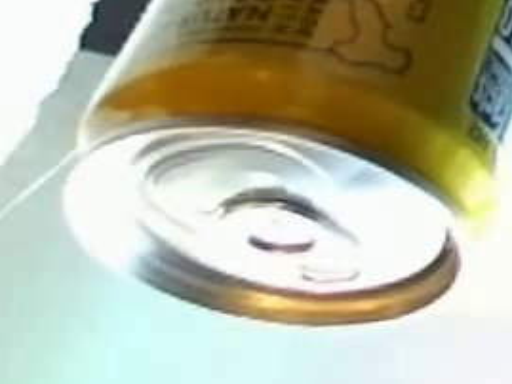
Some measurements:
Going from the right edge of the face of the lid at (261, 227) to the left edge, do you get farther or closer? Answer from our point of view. Farther.
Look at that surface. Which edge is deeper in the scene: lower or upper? Lower.
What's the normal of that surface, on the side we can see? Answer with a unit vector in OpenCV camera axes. x=-0.30, y=0.78, z=-0.54
